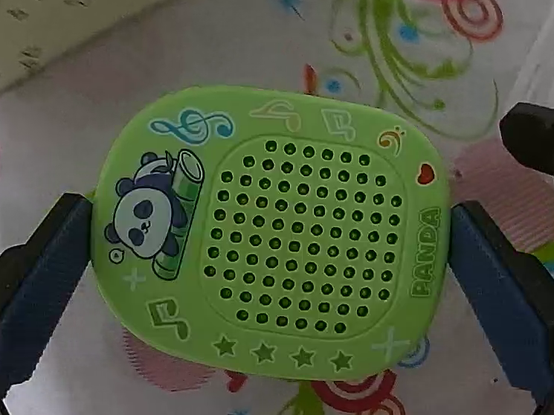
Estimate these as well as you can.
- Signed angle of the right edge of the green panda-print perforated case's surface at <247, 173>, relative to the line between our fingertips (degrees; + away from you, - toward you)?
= -1
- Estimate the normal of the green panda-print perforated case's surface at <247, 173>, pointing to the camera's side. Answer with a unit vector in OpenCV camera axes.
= (0.02, -0.07, -1.00)
